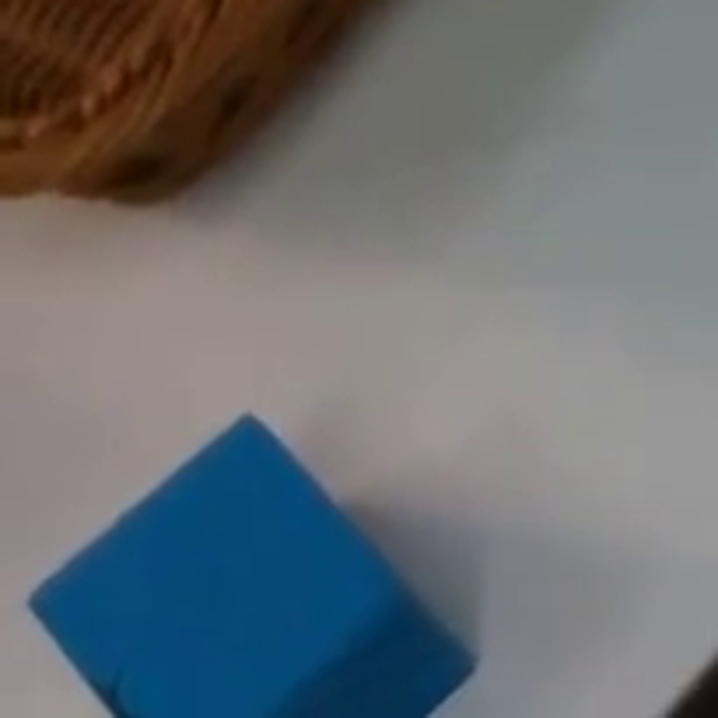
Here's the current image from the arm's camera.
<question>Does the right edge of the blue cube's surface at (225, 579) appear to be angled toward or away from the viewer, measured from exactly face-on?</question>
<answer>toward the viewer</answer>
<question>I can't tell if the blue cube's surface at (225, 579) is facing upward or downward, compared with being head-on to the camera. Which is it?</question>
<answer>upward</answer>
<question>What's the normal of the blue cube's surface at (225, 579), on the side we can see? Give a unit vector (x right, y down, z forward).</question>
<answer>x=-0.31, y=-0.40, z=-0.86</answer>
